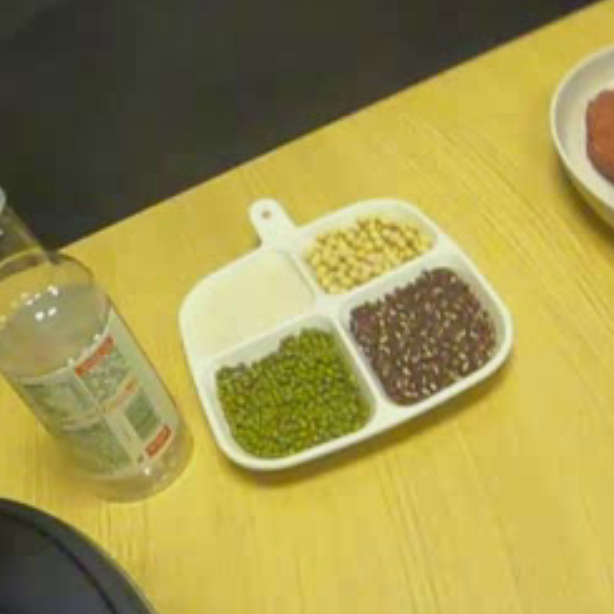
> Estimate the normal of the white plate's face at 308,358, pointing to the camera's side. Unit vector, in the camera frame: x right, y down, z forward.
[-0.29, -0.69, -0.66]
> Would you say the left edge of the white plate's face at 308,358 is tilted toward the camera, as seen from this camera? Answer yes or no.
No
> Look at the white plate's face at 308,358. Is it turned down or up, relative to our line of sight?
Up
